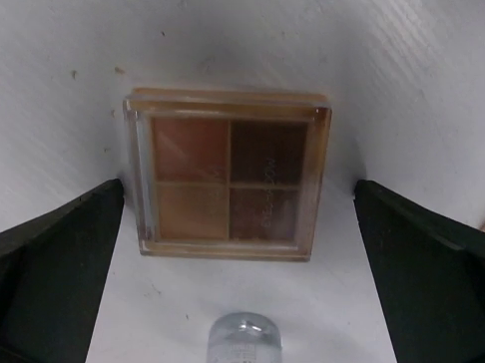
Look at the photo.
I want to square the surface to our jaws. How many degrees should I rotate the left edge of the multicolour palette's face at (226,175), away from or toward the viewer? Turn it toward the viewer by 2°
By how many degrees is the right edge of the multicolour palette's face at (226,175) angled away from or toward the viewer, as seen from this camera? Toward the viewer by 4°
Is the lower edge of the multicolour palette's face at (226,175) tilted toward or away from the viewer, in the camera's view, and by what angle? Away from the viewer by 34°
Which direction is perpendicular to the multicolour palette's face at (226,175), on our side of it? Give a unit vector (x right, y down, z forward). (-0.02, 0.58, -0.82)
